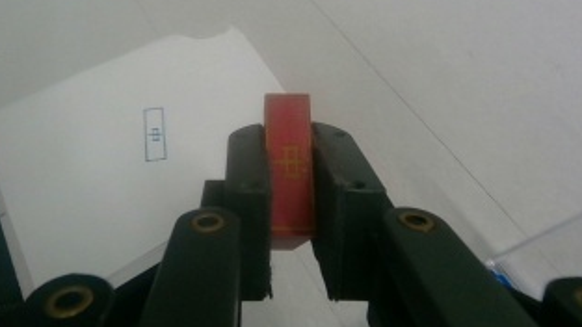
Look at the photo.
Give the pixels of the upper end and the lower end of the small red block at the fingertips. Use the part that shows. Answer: (285, 92) and (295, 247)
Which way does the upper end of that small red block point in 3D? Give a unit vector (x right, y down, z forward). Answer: x=-0.06, y=-0.93, z=0.35
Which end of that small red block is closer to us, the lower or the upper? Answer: lower
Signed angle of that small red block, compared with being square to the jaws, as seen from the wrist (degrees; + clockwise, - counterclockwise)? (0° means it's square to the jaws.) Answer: -2
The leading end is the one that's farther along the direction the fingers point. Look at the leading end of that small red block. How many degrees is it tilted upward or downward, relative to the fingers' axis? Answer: 47° up
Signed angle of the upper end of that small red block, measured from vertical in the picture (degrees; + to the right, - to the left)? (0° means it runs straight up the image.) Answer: -4
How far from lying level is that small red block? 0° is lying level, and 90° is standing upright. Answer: 4°
